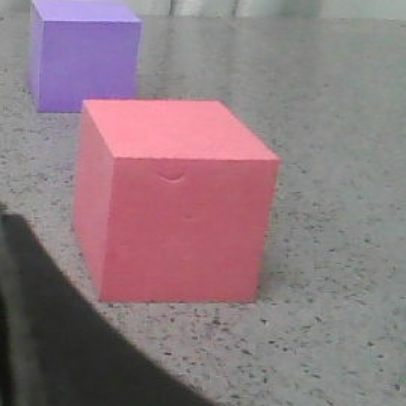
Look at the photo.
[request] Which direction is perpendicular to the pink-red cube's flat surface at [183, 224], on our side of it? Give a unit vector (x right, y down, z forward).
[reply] [0.25, 0.45, -0.86]
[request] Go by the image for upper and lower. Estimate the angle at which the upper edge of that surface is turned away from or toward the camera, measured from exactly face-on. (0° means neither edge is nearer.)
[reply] toward by 29°
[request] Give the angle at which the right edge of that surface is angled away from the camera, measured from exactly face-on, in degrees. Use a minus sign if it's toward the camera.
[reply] 15
